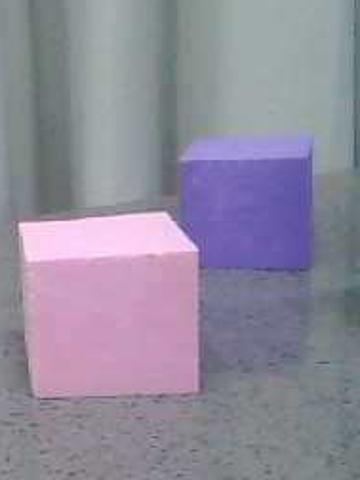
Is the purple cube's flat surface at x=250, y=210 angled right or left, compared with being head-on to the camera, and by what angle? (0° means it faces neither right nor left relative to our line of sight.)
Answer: Left by 5°.
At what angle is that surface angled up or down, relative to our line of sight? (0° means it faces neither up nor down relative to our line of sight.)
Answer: Down by 15°.
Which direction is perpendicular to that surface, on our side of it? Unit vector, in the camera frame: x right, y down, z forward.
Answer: x=-0.14, y=0.28, z=-0.95
